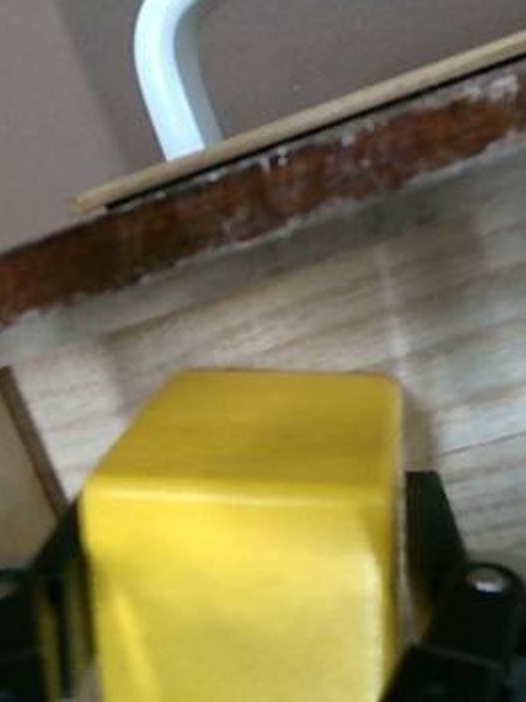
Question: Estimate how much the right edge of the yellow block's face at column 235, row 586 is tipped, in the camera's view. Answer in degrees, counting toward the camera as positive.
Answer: 12

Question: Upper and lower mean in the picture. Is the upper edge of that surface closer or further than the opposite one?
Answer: closer

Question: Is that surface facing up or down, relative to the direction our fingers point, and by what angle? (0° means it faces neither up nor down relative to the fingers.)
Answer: down by 2°

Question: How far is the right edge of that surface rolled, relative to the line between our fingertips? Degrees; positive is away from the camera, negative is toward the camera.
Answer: -6

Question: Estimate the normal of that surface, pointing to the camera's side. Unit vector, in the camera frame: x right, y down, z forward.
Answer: (-0.15, 0.31, -0.94)

